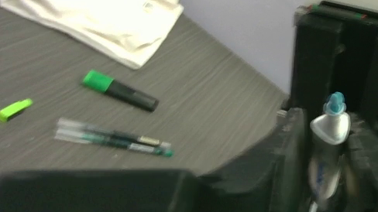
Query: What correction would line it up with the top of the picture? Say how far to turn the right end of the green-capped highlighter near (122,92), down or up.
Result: turn it up by 24 degrees
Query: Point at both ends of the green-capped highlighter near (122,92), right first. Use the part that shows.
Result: (156,107) and (85,76)
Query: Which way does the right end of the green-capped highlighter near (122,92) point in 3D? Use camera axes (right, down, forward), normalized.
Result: [0.88, 0.44, 0.15]
